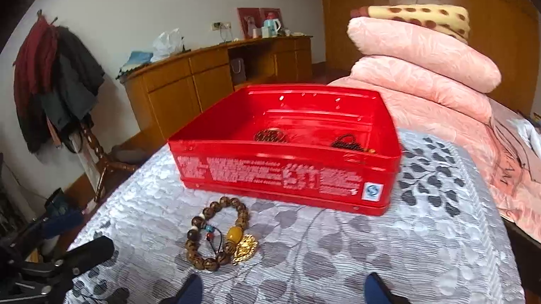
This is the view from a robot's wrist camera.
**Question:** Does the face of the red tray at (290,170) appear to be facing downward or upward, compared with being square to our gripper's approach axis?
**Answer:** Down

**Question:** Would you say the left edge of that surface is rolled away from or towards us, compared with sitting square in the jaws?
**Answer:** Away

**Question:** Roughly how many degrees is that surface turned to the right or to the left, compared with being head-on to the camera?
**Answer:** 18 degrees left

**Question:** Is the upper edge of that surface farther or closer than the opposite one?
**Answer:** Closer

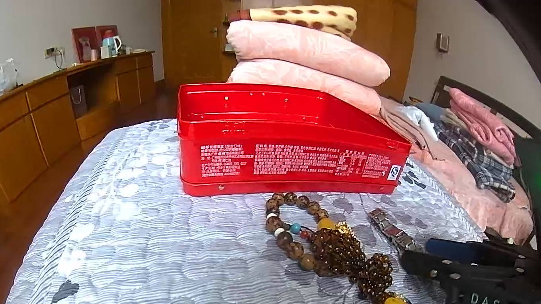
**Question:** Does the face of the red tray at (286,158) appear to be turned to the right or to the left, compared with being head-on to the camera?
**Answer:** Right

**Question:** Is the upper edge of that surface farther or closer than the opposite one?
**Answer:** Closer

